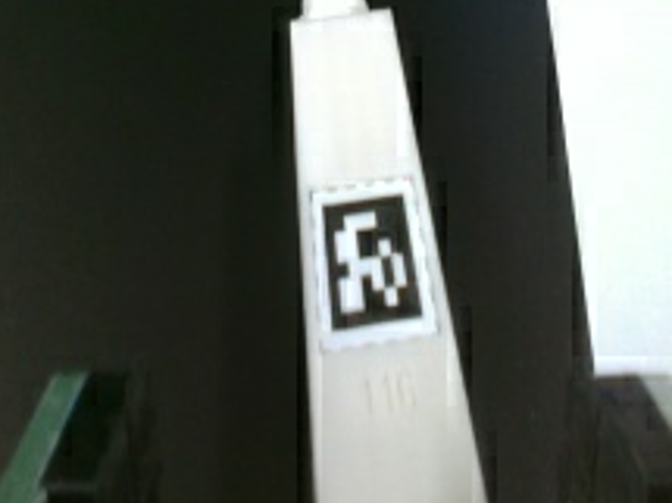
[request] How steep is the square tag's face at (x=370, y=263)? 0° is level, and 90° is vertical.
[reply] 2°
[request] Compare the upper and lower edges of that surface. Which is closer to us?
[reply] lower
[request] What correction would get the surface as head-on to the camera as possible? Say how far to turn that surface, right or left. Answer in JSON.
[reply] {"turn": "left", "degrees": 3}
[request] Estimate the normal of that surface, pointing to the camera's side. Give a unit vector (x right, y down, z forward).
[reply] [0.00, -0.63, -0.77]
